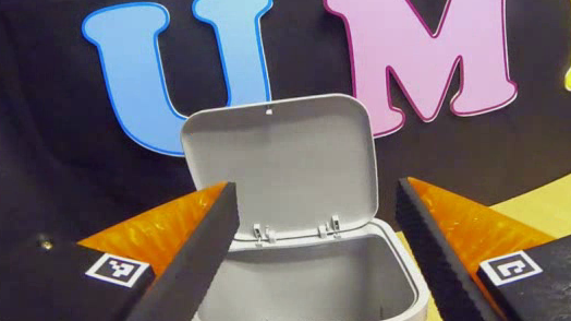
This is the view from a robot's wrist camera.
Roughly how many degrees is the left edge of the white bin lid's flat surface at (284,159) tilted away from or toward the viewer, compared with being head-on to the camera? 0°
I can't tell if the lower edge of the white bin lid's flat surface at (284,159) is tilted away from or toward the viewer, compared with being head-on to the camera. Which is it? away
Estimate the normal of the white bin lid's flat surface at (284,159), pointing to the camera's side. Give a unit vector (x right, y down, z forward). [0.00, 0.49, -0.87]
